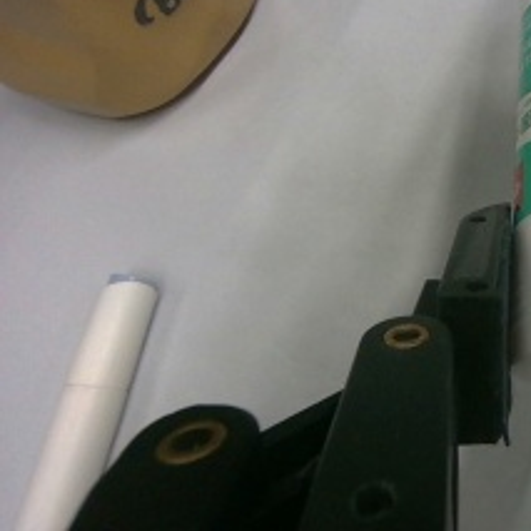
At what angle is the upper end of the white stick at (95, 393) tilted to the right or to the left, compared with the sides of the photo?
To the right by 19 degrees
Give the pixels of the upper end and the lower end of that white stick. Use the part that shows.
(134, 277) and (46, 530)
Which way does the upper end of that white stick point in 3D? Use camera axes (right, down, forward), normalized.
(0.21, -0.95, 0.22)
